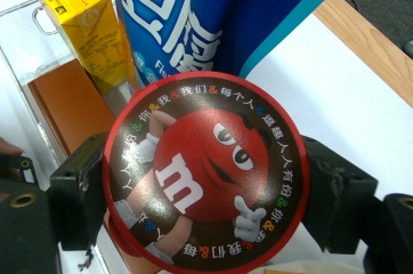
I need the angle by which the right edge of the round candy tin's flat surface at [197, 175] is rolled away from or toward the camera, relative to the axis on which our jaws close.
Toward by 1°
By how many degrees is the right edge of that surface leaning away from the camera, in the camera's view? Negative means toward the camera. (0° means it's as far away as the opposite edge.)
5
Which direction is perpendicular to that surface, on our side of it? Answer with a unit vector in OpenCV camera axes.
x=0.12, y=-0.13, z=-0.98
